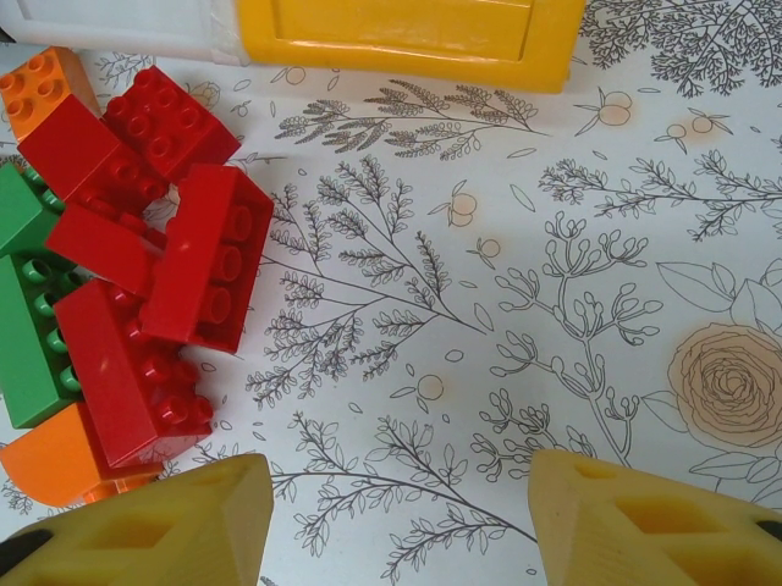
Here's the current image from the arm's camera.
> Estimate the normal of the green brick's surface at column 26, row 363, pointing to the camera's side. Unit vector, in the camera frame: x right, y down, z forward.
x=-0.22, y=-0.23, z=-0.95
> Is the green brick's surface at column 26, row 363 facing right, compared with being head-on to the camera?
no
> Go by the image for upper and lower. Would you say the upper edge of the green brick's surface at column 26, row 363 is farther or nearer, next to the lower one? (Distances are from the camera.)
farther
